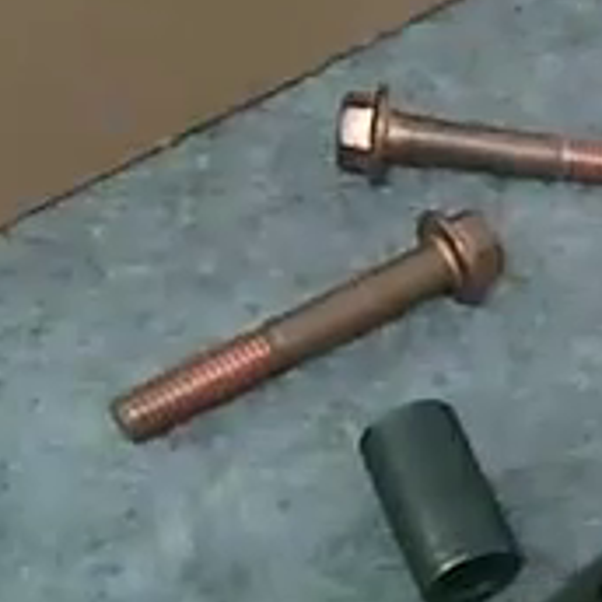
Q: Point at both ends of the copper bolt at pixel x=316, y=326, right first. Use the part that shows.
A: x=496, y=235 and x=120, y=425
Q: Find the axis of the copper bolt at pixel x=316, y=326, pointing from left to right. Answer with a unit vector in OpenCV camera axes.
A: (0.85, -0.45, 0.26)
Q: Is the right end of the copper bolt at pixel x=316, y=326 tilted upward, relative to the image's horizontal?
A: Yes.
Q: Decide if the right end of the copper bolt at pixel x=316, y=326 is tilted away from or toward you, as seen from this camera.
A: Away.
